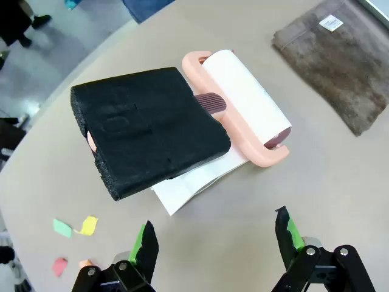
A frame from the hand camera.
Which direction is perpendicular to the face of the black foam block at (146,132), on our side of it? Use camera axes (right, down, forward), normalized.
(0.39, -0.48, -0.79)
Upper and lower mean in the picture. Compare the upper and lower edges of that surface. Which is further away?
The upper edge
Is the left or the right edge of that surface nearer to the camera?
The left edge
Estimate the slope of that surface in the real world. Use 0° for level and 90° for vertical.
39 degrees
